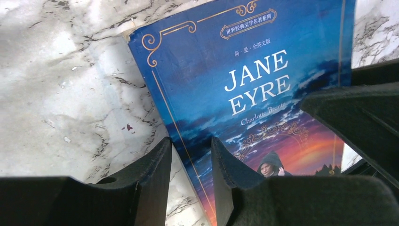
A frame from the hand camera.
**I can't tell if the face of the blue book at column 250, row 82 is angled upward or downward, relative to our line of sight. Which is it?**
downward

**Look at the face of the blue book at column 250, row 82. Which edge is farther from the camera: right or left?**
the right edge

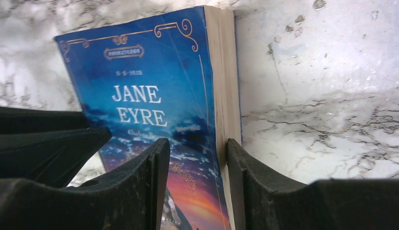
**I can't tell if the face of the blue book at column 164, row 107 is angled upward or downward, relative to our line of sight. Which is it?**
downward

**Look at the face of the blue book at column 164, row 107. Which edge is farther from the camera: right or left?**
the left edge

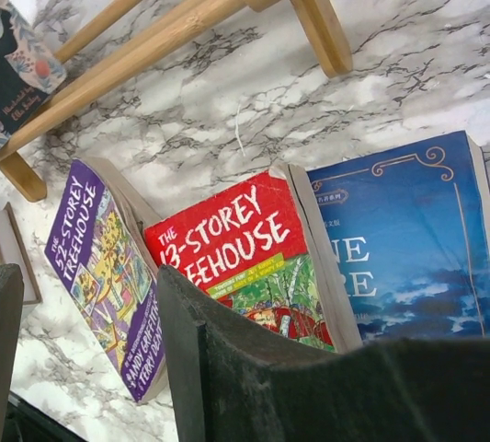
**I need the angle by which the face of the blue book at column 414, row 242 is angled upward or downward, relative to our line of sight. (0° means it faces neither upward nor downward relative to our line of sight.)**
2 deg downward

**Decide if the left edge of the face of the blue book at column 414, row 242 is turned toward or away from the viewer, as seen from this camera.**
away from the viewer

